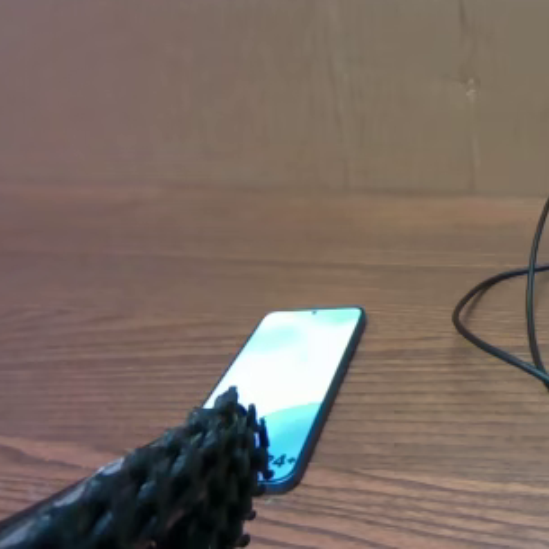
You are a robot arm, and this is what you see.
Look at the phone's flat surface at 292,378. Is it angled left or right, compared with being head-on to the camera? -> Left.
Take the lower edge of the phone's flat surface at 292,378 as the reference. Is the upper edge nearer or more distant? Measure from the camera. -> More distant.
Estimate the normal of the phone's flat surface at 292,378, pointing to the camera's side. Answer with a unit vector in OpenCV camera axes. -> x=-0.26, y=-0.86, z=-0.45
